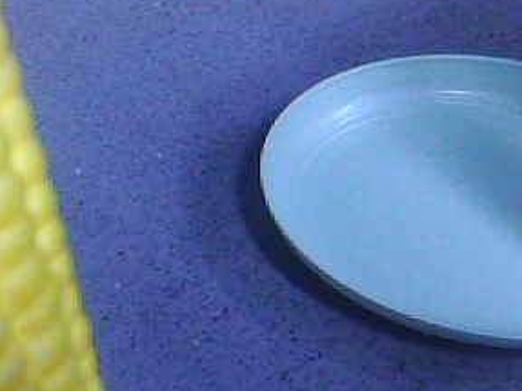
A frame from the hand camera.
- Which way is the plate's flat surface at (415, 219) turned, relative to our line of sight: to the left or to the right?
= right
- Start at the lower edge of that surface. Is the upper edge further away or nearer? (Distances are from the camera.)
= further away
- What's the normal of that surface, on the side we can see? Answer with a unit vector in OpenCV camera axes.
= [0.15, -0.72, -0.68]
